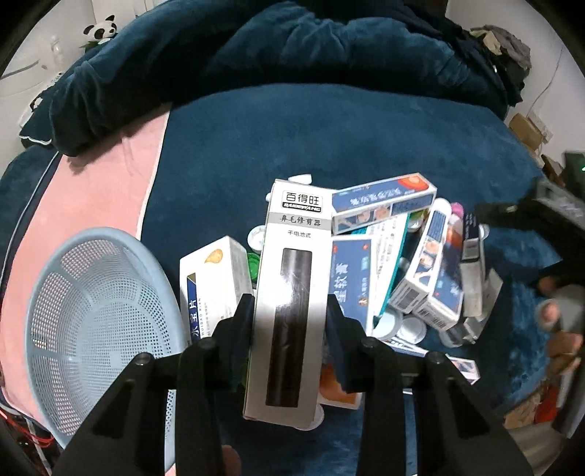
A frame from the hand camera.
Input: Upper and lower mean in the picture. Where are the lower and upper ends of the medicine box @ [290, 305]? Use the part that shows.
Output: [275, 425] and [304, 183]
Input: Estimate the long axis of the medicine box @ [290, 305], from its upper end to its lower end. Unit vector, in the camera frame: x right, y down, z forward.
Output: x=-0.11, y=0.91, z=-0.40
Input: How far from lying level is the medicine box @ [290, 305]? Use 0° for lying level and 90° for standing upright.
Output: 6 deg
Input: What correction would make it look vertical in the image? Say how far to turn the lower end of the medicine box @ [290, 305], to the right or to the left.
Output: turn it 7 deg to the right
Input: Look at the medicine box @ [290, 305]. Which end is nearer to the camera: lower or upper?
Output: the lower end
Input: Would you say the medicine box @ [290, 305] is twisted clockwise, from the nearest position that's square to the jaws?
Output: yes
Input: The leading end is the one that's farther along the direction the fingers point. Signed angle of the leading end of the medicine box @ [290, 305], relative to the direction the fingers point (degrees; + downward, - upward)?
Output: -53
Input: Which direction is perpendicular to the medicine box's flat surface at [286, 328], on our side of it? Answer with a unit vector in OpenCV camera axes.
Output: x=-0.01, y=-0.41, z=-0.91
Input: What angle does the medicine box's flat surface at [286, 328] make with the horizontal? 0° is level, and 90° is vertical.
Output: 6 deg
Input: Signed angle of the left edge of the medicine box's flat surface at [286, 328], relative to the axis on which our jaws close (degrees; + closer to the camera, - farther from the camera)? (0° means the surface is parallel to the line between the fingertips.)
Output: -1
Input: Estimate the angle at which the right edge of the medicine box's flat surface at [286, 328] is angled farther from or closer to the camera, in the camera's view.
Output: 2 deg closer to the camera
